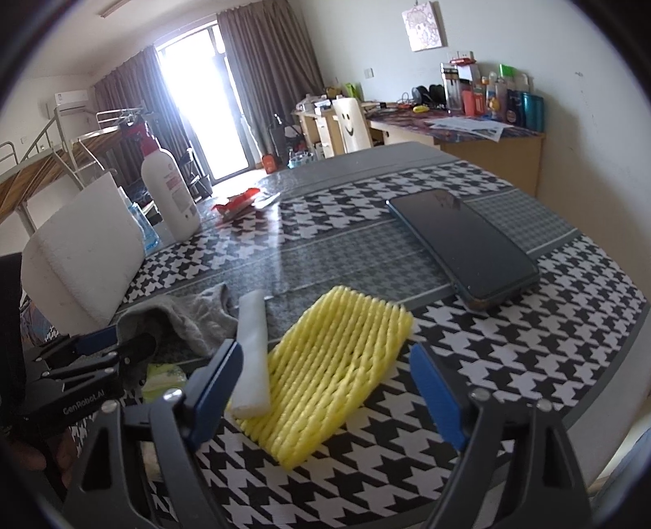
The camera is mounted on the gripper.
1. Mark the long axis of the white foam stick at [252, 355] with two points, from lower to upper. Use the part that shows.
[254, 419] and [253, 290]
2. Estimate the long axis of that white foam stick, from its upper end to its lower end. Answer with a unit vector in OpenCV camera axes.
x=0.22, y=0.40, z=-0.89
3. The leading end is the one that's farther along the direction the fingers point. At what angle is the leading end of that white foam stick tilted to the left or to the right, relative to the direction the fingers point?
left by 13 degrees
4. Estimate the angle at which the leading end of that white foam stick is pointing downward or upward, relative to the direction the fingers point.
up by 13 degrees
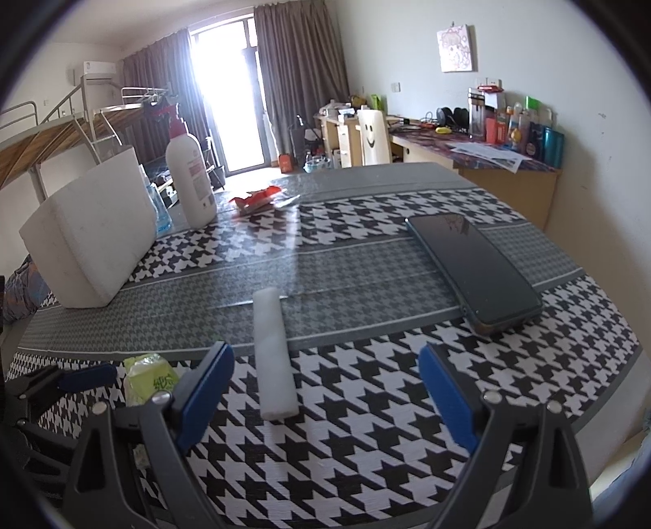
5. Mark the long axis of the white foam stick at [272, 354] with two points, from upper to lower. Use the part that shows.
[265, 288] and [282, 419]
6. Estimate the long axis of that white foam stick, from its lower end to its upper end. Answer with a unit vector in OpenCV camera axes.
x=-0.24, y=-0.56, z=0.79
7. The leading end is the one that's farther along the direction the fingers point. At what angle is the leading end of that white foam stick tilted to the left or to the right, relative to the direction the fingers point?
left by 15 degrees
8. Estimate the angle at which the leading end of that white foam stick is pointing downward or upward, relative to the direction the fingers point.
up by 24 degrees
